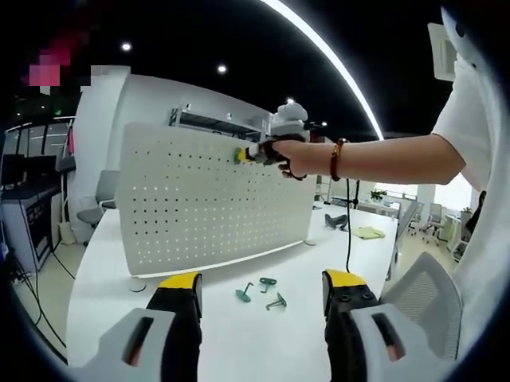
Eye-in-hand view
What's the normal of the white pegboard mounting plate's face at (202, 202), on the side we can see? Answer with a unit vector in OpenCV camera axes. x=0.62, y=0.15, z=-0.77
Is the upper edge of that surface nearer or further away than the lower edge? Nearer.
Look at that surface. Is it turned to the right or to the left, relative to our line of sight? To the right.
